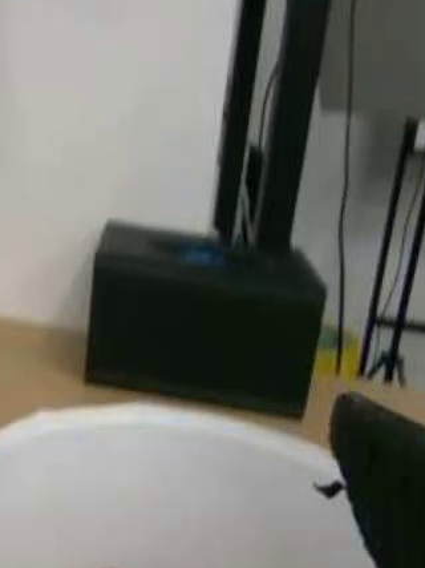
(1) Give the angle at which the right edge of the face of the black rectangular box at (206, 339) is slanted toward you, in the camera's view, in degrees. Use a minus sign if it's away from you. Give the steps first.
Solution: Normal (right, down, forward): (0.07, 0.29, -0.95)
Result: -3
